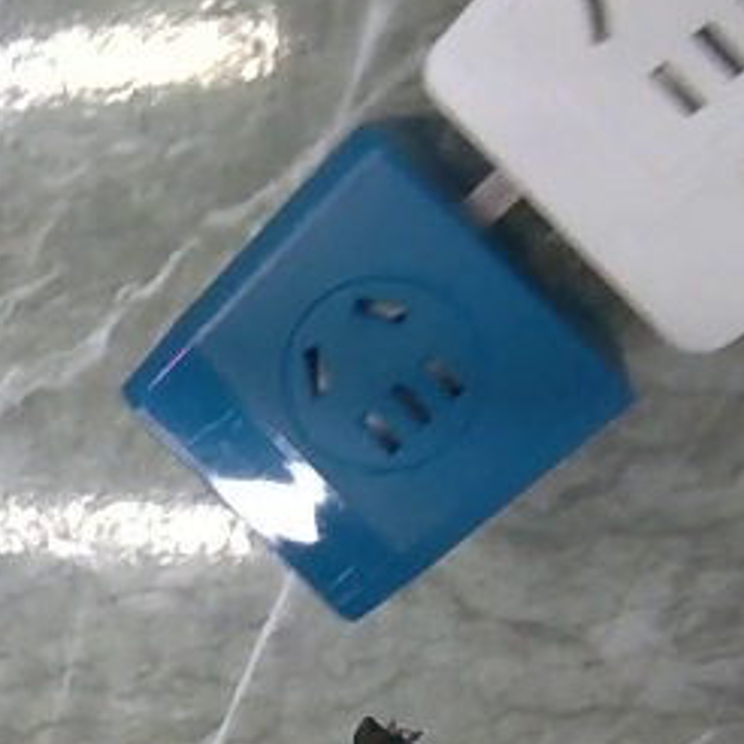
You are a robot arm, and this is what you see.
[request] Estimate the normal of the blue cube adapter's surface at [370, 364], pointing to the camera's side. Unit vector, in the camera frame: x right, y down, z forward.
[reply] x=-0.13, y=0.22, z=-0.97
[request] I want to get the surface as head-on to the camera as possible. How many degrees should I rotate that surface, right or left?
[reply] turn it 7 degrees right
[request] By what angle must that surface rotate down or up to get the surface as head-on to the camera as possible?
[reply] turn it 12 degrees up
